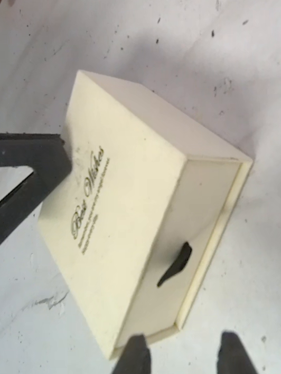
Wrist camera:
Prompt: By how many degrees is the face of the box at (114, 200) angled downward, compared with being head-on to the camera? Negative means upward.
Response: 2

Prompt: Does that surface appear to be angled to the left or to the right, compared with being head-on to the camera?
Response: to the left

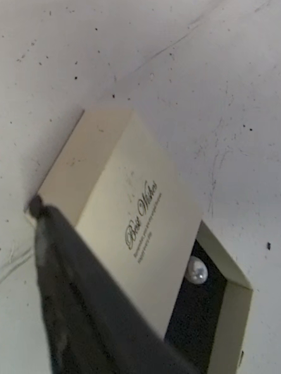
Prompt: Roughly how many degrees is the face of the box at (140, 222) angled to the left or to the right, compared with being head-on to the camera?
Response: to the right by 54 degrees

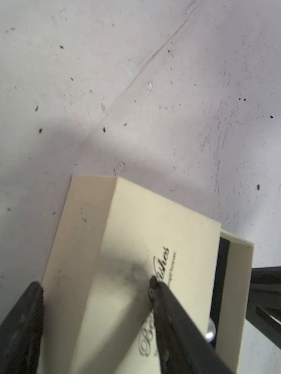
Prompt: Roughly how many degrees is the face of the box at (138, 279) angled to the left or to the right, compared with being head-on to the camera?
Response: to the right by 46 degrees

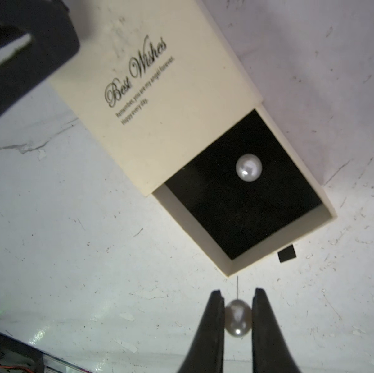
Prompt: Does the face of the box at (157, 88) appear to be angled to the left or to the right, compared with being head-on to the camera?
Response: to the left

